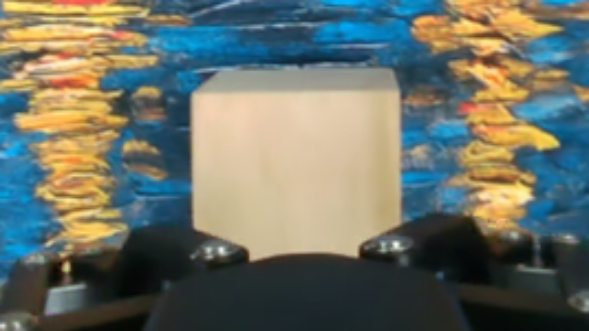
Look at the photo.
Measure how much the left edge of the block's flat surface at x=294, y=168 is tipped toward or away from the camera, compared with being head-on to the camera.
Away from the camera by 4°

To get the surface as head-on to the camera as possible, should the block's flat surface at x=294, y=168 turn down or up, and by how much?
Turn it up by 12°

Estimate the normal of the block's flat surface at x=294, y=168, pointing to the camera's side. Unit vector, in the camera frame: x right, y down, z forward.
x=-0.07, y=0.20, z=-0.98

